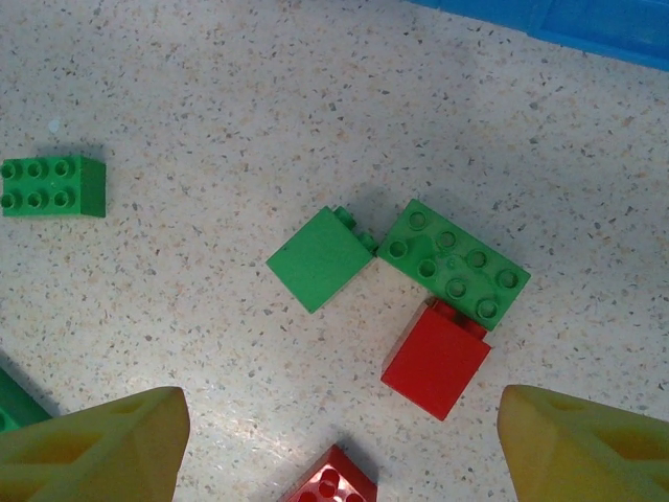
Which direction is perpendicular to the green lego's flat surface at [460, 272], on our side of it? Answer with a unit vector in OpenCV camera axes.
[-0.14, -0.03, -0.99]
